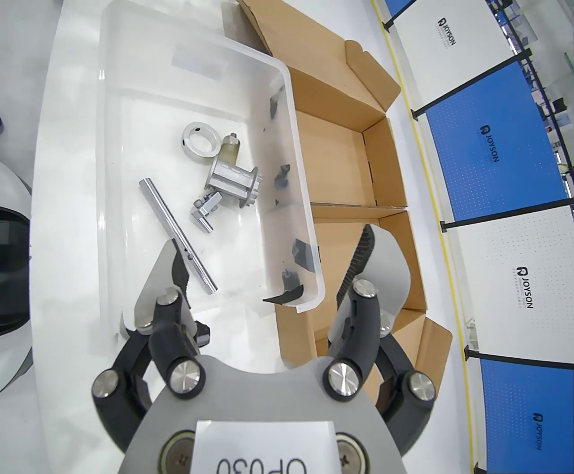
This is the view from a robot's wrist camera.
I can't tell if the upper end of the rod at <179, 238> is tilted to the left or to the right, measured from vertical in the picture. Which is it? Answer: left
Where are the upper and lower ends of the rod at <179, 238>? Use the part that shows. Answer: <142, 179> and <214, 292>
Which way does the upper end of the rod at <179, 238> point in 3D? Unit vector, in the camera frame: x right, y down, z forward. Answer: (-0.48, -0.86, -0.19)
